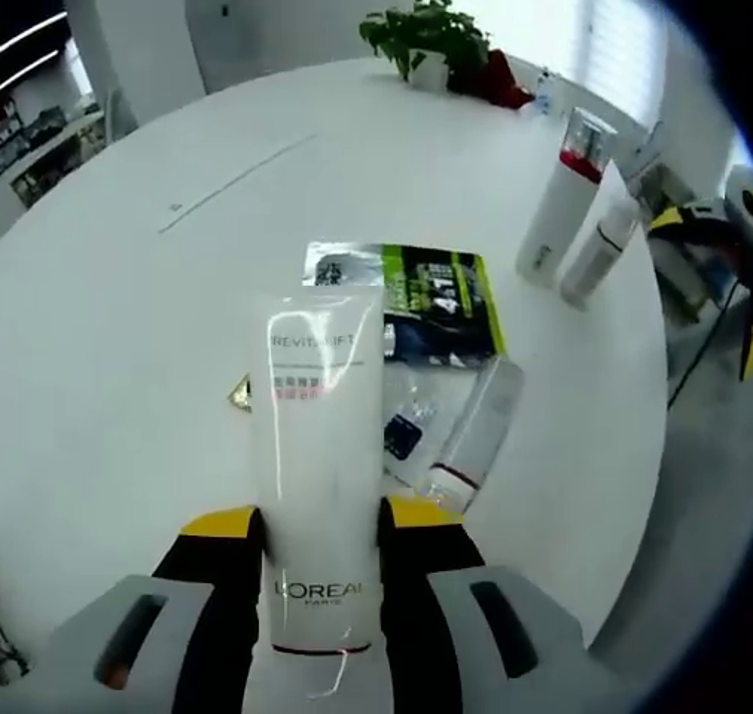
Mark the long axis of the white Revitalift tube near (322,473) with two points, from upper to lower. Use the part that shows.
(312,287) and (327,653)
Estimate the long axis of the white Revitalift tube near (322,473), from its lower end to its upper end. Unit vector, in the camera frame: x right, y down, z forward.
[-0.09, -0.98, 0.17]
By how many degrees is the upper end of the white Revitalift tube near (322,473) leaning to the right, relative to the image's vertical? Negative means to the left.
-2
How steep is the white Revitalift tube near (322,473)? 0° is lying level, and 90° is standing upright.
18 deg
